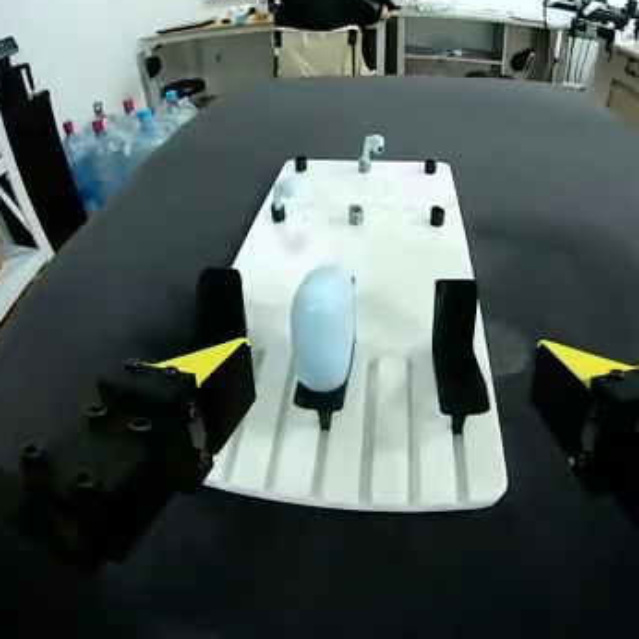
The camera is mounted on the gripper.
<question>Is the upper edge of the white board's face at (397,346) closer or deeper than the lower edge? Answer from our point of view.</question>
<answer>Deeper.</answer>
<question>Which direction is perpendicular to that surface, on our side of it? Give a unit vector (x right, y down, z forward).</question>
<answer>(-0.11, -0.65, -0.75)</answer>
